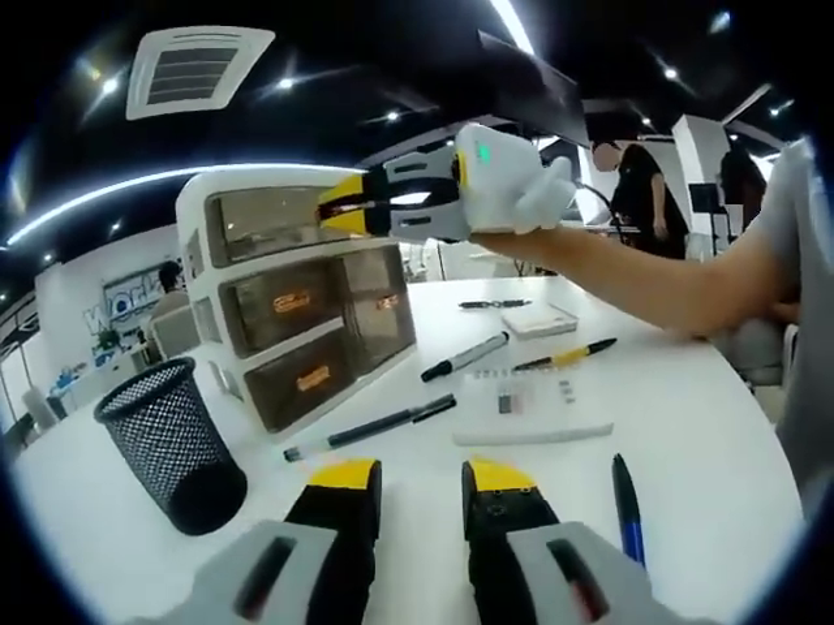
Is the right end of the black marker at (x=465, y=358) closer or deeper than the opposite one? deeper
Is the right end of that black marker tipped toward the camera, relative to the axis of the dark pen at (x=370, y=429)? no
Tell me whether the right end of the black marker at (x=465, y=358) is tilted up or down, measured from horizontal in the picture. up
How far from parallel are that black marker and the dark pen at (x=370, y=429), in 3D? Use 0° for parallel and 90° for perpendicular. 15°
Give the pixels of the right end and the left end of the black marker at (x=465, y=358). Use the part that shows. (x=509, y=336) and (x=421, y=379)
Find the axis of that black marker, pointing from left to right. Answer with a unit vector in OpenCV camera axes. (0.81, -0.25, 0.52)
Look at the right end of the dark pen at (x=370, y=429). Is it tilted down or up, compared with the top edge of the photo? up
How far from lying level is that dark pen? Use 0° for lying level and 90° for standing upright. 2°
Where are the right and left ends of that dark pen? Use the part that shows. (x=455, y=398) and (x=283, y=455)
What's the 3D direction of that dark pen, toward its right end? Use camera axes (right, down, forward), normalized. (0.92, -0.26, 0.29)
